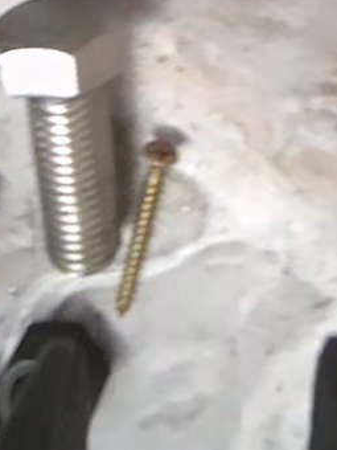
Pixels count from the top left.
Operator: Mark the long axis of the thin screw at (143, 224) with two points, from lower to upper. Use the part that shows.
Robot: (121, 316) and (163, 138)
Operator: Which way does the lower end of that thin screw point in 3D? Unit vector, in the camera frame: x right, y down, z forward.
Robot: x=-0.22, y=0.78, z=0.58
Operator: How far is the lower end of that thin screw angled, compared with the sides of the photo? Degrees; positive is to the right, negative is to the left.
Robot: -13
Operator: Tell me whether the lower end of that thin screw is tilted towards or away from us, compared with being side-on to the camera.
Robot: away
